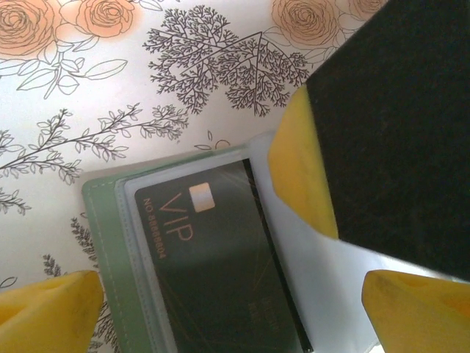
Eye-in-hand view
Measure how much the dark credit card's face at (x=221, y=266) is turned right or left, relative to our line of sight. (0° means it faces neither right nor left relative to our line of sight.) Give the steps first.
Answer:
Normal (right, down, forward): (0.16, -0.16, -0.97)
Result: right by 7 degrees
